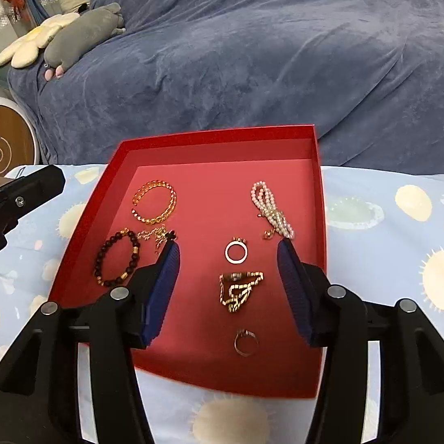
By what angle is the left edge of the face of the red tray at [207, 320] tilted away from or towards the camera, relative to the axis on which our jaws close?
away from the camera by 14°
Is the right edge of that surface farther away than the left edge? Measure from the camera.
no
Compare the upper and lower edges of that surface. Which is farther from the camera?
the upper edge
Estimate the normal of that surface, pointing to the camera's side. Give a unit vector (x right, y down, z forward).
x=-0.25, y=-0.50, z=-0.83
